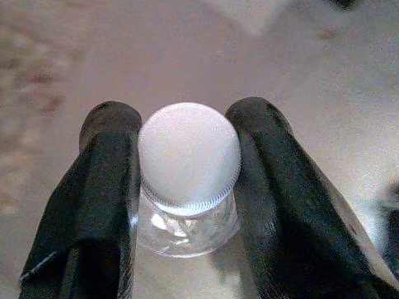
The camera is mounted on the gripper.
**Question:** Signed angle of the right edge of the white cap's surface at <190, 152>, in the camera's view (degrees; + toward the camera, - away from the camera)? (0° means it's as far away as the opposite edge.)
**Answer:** -3

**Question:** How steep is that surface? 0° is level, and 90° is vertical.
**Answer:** 23°

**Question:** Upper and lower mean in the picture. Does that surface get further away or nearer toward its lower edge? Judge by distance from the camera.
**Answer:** Nearer

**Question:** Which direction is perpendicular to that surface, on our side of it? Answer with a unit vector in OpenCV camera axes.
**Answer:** [0.07, -0.30, -0.95]

